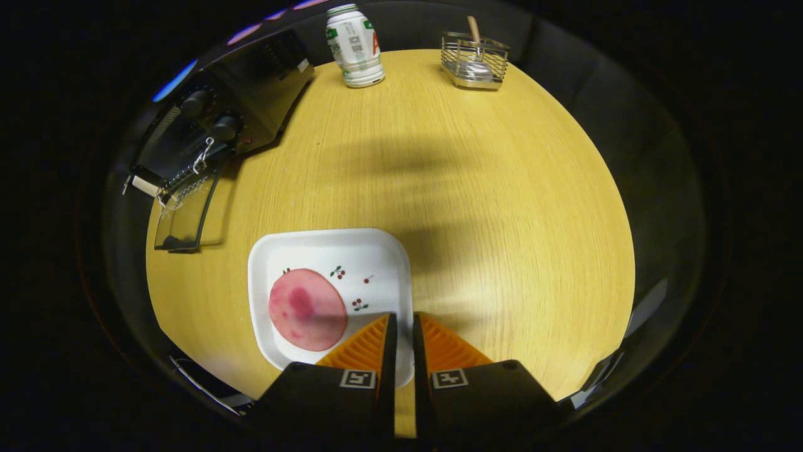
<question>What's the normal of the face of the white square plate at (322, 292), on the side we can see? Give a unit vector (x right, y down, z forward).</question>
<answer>(-0.07, -0.27, -0.96)</answer>
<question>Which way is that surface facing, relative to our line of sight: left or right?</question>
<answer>left</answer>
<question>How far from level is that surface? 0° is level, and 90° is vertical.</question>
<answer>4°</answer>
